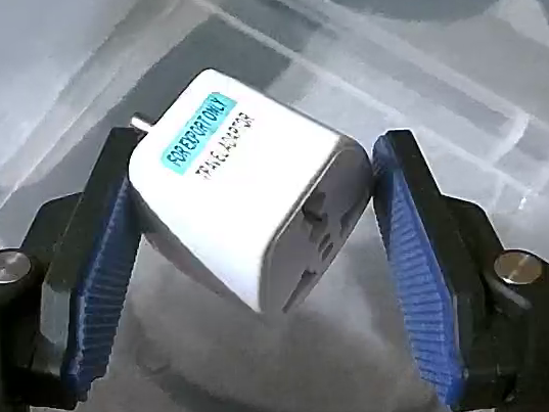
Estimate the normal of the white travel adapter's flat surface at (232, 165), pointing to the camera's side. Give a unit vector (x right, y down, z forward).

[-0.10, -0.35, -0.93]

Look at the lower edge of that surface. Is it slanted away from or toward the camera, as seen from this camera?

toward the camera

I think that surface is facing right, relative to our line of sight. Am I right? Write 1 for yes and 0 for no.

0

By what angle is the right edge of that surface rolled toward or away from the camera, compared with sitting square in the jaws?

toward the camera by 8 degrees

